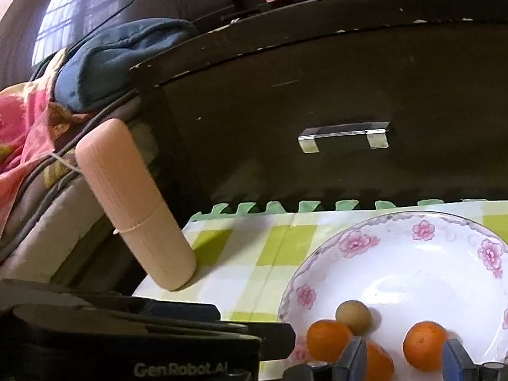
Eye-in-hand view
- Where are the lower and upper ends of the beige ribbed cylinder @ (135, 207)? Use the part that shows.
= (184, 284) and (94, 128)
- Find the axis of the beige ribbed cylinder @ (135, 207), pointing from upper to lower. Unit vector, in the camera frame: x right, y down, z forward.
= x=0.34, y=0.81, z=0.47
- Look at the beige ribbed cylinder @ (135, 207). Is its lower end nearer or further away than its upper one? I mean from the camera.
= further away
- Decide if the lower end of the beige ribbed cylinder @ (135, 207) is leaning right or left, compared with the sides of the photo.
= right
